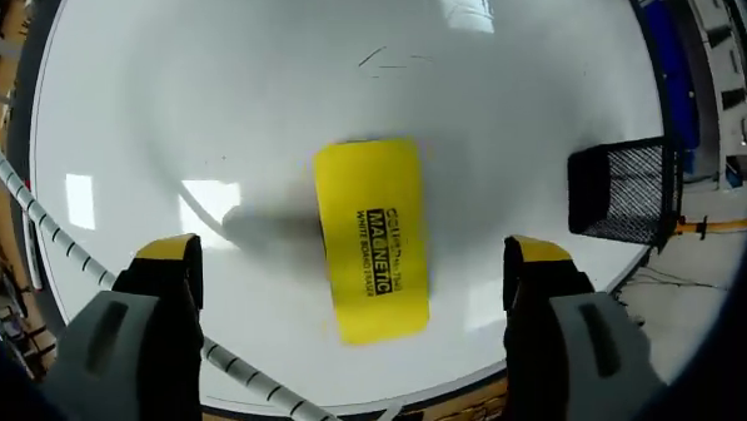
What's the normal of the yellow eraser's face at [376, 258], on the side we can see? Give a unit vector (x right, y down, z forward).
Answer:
[0.19, 0.12, -0.97]
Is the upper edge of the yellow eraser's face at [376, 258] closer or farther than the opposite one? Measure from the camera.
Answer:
closer
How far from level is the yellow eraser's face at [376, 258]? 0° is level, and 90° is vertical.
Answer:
3°
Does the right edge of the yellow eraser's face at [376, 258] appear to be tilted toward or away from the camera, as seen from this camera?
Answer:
away from the camera
